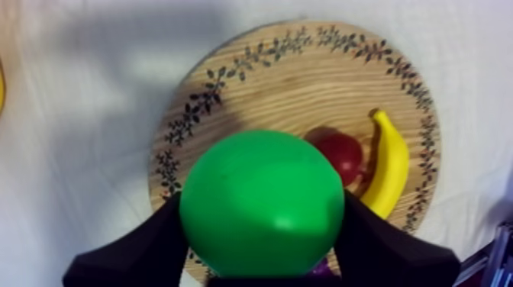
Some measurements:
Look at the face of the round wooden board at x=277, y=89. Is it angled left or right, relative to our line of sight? Right
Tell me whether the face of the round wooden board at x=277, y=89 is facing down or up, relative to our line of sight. Down
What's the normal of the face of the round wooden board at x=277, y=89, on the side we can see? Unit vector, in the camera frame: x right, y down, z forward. x=0.16, y=0.37, z=-0.91
